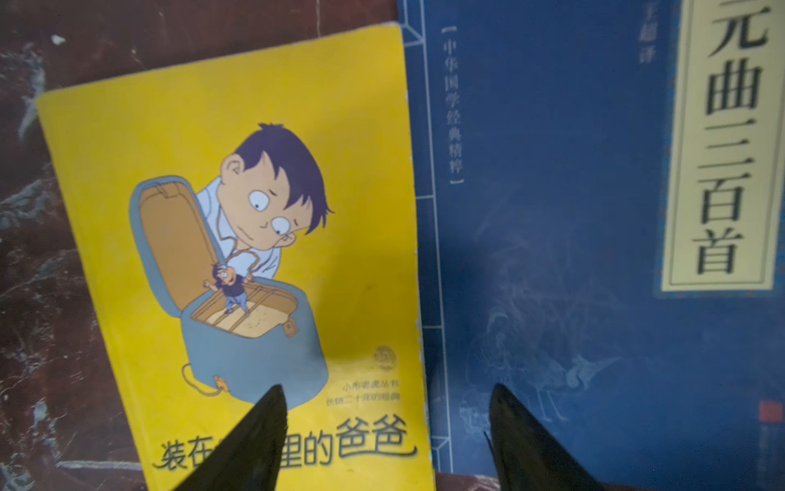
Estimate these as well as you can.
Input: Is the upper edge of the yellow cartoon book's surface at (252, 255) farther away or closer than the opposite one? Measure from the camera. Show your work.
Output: Normal (right, down, forward): x=-0.07, y=0.19, z=-0.98
Result: Closer
